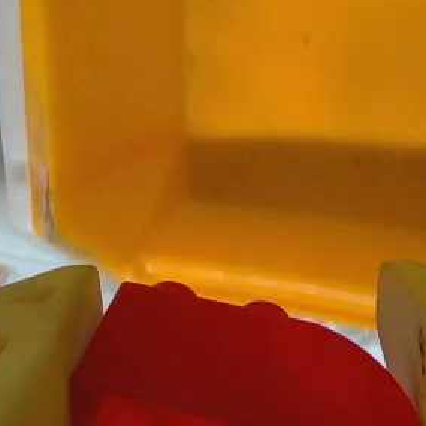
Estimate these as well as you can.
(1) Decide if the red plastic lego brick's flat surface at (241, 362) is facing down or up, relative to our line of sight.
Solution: Up
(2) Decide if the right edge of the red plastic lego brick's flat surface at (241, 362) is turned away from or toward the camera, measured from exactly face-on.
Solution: Away from the camera
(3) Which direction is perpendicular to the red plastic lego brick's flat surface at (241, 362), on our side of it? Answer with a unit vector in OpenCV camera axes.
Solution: (0.21, -0.78, -0.59)
